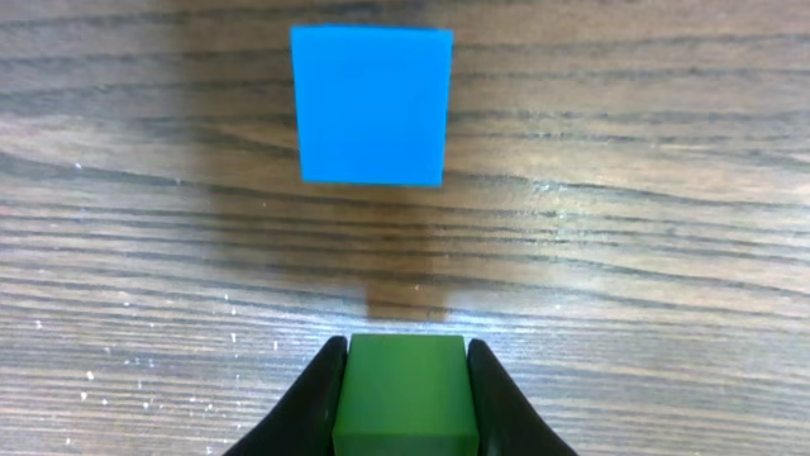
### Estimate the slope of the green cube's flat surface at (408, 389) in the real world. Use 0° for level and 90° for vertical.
87°

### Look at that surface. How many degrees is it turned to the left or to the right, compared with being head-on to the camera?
right by 5°

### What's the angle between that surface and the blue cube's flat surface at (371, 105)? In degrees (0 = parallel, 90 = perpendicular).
85°

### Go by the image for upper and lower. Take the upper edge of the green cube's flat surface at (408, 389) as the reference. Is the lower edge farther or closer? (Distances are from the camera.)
closer

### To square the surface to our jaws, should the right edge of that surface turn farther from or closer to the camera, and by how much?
turn it closer to the camera by 2°

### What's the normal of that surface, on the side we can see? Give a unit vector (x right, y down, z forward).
(0.06, -0.87, -0.48)

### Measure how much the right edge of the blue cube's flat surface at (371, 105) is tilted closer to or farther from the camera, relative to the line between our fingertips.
farther by 1°

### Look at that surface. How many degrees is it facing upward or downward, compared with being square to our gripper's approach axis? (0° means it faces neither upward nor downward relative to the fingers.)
up by 3°

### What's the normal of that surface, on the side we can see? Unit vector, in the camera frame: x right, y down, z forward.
(0.00, 0.41, -0.91)

